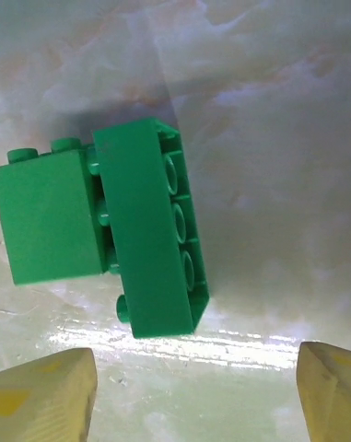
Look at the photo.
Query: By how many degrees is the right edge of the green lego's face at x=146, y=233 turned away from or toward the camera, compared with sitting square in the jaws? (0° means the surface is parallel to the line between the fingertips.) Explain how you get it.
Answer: Normal (right, down, forward): x=-0.24, y=0.11, z=-0.97
Line between the fingertips: x=1.00, y=-0.03, z=-0.05
Result: 11 deg toward the camera.
